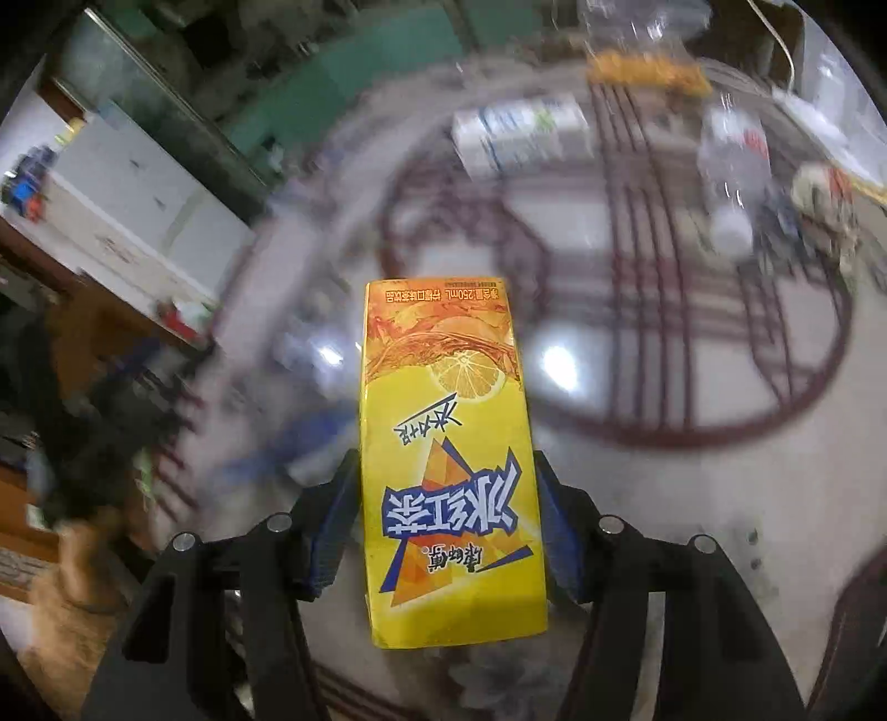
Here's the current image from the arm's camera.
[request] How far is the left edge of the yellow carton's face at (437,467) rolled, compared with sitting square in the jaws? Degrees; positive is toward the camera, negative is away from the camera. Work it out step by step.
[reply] Normal (right, down, forward): [-0.01, -0.45, -0.89]
Line between the fingertips: [1.00, 0.00, 0.00]
Result: 0
